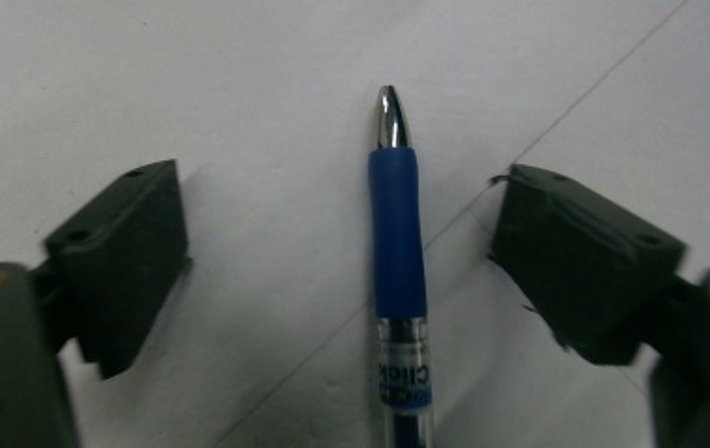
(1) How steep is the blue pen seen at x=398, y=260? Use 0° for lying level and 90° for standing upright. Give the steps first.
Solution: Ends: upper x=388, y=86; lower x=407, y=447
Axis, lower to upper (right, down, forward): [-0.04, -0.99, 0.15]
Up: [0.12, -0.07, -0.99]
Result: 5°
